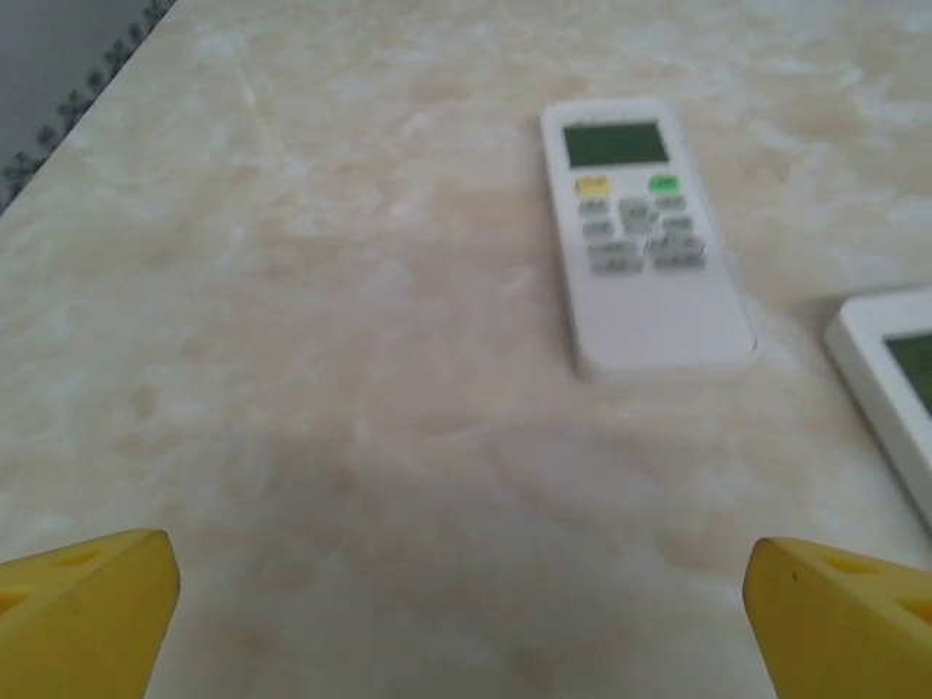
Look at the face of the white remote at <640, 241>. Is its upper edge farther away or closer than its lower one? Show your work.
Normal (right, down, forward): x=-0.05, y=-0.54, z=-0.84
Result: farther away
